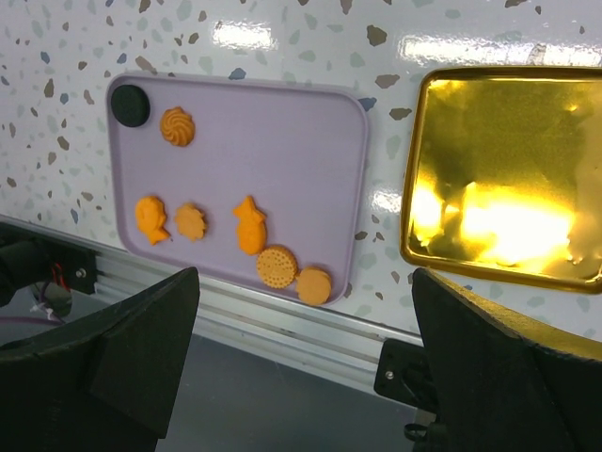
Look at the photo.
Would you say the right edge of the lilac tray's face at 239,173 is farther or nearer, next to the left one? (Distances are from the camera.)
Nearer.
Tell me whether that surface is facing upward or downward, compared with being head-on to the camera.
Down.
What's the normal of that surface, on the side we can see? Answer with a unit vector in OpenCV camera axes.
(-0.36, 0.27, -0.89)
